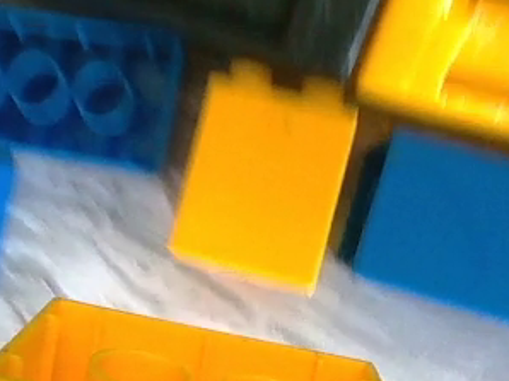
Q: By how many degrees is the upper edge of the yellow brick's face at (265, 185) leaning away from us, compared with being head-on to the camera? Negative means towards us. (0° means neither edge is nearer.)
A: 3
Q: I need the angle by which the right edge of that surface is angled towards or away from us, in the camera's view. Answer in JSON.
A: {"direction": "away", "degrees": 1}
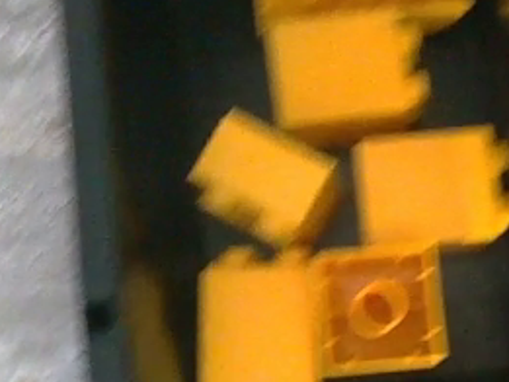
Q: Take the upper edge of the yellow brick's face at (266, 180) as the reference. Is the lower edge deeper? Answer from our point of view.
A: No.
